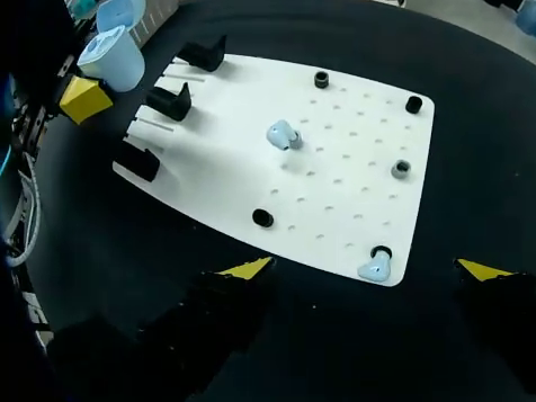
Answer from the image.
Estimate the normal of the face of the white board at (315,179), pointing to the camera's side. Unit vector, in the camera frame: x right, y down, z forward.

[-0.27, -0.23, -0.93]

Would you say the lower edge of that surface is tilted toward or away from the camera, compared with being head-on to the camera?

toward

